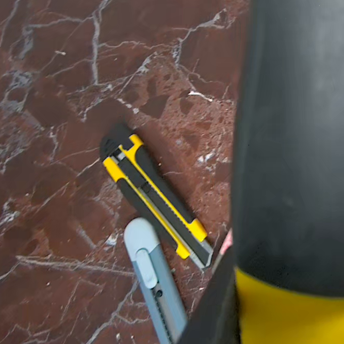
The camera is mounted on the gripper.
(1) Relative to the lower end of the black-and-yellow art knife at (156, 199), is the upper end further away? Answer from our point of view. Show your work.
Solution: Ends: upper (104, 132); lower (208, 264)
Axis, lower to upper (right, down, forward): x=-0.62, y=-0.75, z=0.23
Result: Yes
